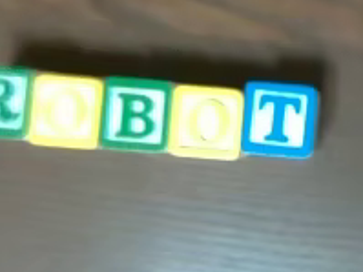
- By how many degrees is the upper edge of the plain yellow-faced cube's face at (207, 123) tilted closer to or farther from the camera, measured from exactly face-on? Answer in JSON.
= {"direction": "none", "degrees": 0}
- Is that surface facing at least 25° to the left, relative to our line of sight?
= no
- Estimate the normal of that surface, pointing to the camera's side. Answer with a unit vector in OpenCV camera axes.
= x=-0.29, y=0.02, z=-0.96
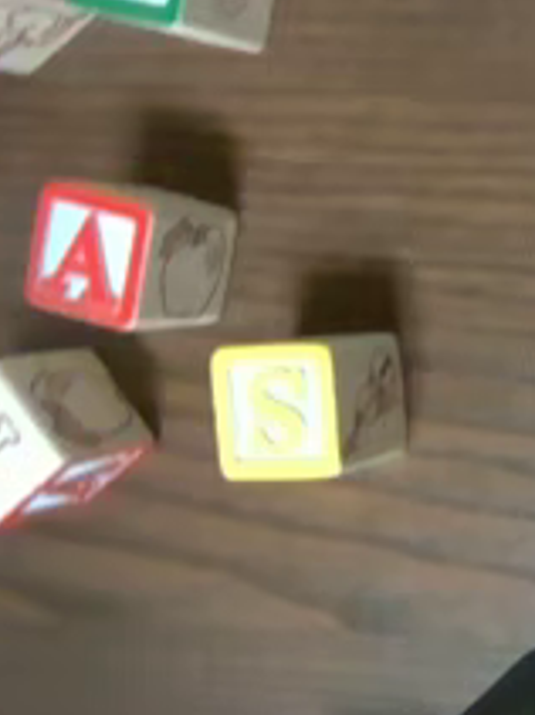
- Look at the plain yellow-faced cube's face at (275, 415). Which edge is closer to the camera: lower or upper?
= the upper edge
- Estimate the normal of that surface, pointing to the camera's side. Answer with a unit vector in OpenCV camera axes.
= x=-0.57, y=0.11, z=-0.81
